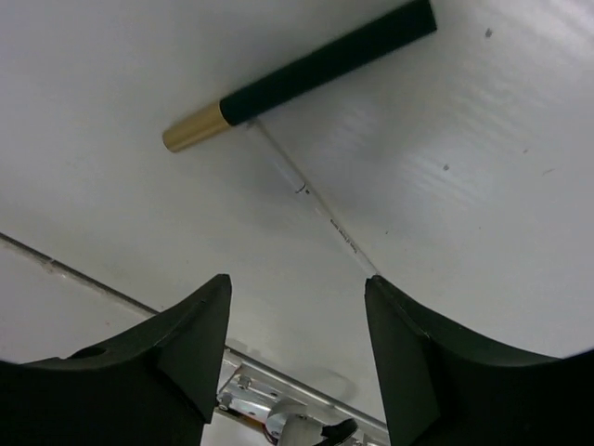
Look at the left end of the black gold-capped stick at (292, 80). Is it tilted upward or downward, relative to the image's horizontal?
Down
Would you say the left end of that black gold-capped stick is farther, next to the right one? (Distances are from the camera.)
Yes
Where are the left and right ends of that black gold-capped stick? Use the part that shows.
(164, 145) and (433, 10)
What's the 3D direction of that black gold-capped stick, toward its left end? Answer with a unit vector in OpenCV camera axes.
(-0.85, 0.25, 0.47)
